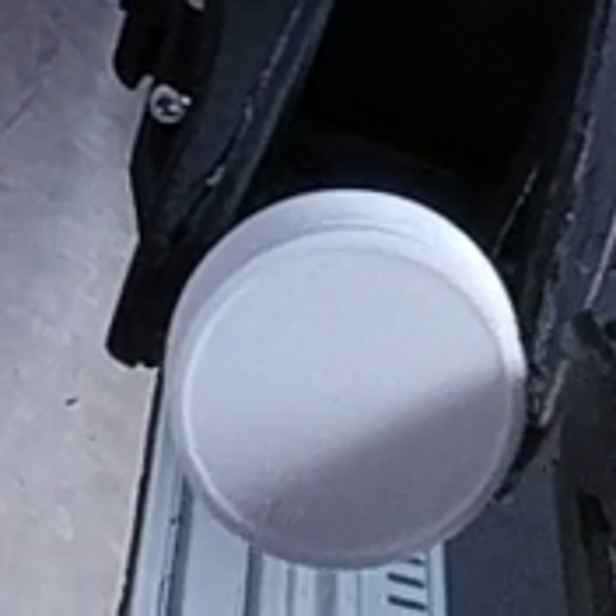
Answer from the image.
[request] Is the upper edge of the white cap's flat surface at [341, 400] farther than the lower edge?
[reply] no
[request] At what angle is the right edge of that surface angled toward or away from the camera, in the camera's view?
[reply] 3° toward
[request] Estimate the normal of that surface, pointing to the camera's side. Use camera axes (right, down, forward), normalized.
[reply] [-0.08, 0.13, -0.99]
